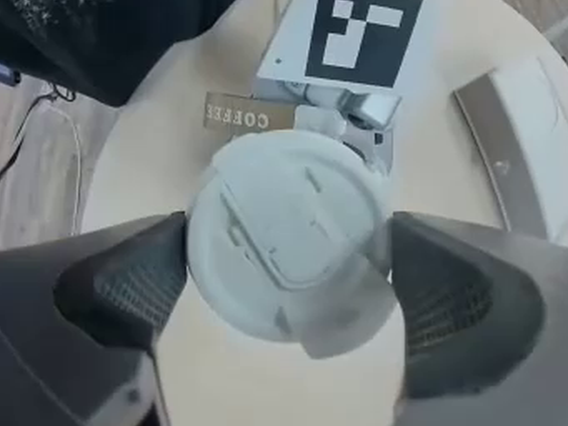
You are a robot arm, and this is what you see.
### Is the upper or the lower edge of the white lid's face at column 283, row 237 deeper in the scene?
the lower edge

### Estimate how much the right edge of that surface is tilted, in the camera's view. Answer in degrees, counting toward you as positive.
-3

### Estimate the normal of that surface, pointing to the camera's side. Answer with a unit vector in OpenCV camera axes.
[0.05, 0.23, -0.97]

